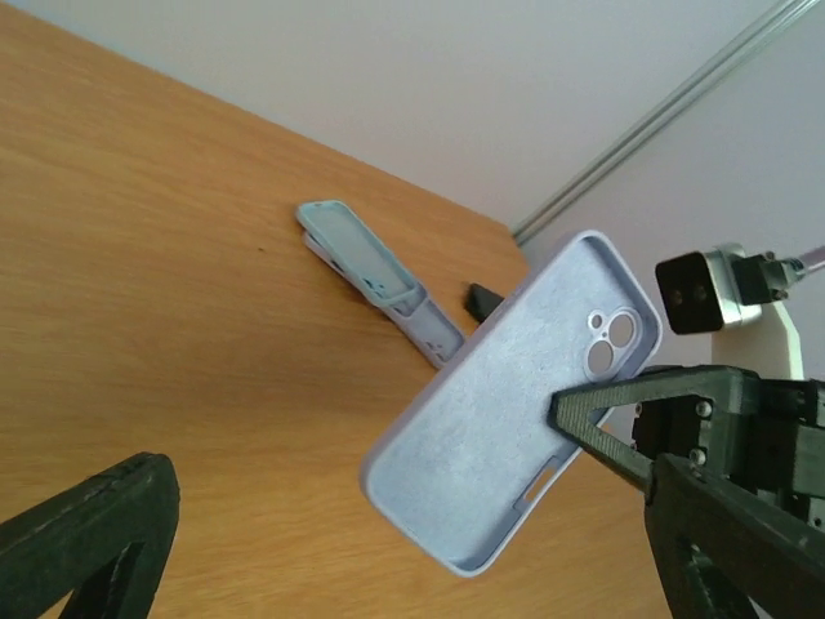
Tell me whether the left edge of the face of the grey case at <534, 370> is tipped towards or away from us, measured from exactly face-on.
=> towards
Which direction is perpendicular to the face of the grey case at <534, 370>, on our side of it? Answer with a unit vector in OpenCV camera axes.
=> x=0.41, y=0.14, z=-0.90
